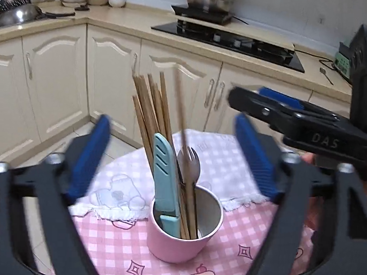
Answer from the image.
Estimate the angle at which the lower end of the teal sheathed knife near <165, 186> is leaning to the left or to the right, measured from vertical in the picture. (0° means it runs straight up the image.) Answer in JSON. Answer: {"direction": "right", "degrees": 4}
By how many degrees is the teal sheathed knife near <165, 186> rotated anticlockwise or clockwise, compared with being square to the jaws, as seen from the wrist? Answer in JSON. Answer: {"direction": "anticlockwise", "degrees": 3}
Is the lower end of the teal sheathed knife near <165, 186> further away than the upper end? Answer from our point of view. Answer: Yes
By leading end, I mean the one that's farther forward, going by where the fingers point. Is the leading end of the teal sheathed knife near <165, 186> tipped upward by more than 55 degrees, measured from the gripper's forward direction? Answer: Yes
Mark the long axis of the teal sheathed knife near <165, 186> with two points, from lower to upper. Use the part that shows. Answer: <169, 238> and <162, 132>
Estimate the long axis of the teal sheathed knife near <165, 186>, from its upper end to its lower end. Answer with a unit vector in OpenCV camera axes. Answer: [0.03, 0.94, 0.34]
